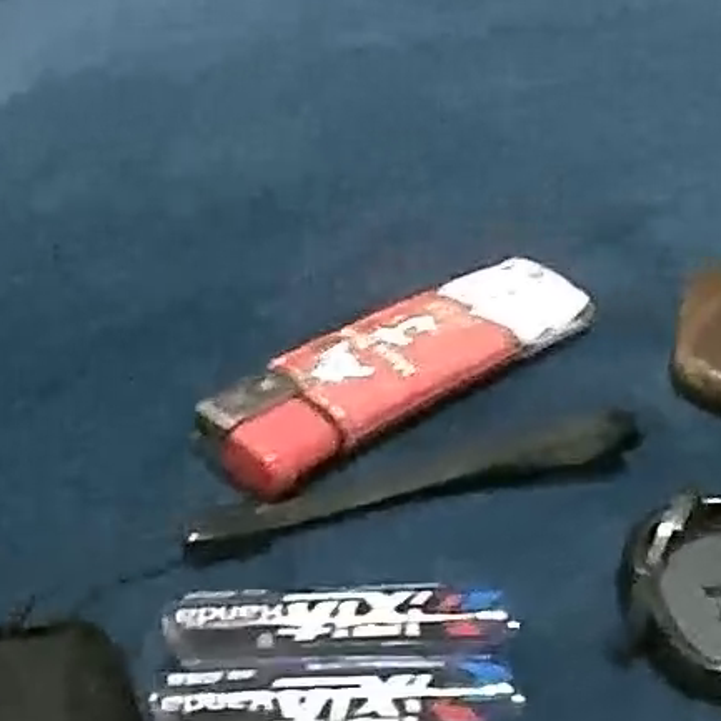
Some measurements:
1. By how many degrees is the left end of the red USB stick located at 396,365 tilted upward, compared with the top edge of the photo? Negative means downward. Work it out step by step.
Ends: left 219,464; right 579,279
Result: -27
